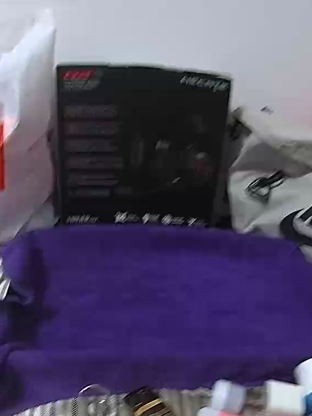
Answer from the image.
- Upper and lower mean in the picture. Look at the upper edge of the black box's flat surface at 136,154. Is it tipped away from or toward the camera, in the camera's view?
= Toward the camera.
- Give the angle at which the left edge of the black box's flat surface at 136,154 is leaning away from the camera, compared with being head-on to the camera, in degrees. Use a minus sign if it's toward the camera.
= -5
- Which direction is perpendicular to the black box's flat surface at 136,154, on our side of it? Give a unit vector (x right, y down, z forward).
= (0.13, 0.35, -0.93)
